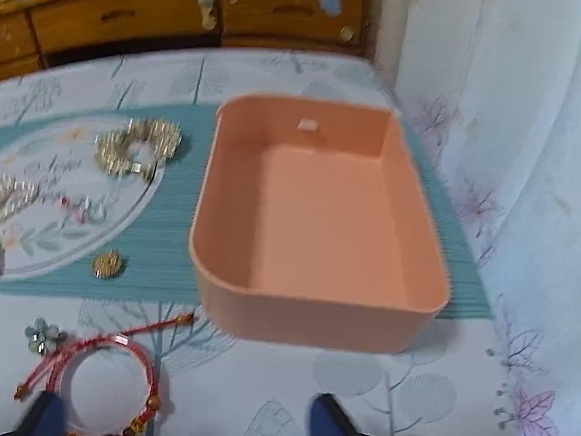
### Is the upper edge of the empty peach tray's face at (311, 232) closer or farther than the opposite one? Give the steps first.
Normal (right, down, forward): x=0.12, y=-0.69, z=-0.71
Result: Farther.

